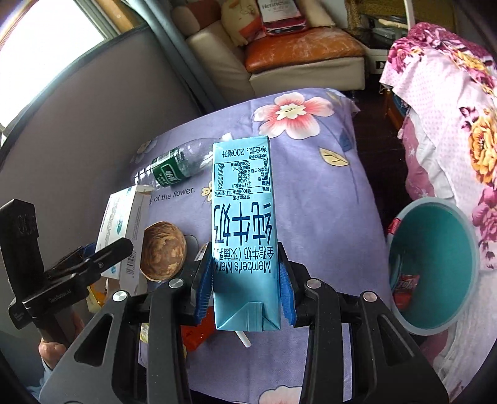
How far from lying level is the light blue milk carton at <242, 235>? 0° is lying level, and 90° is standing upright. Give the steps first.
Ends: upper <238, 137>; lower <247, 332>
Axis, lower to upper (right, down, forward): [-0.05, -0.96, 0.27]
Up: [-0.36, -0.44, -0.82]
Result: 13 degrees.
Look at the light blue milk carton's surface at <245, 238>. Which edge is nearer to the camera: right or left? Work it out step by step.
Normal (right, down, forward): [-0.16, -0.26, -0.95]
Result: Right.
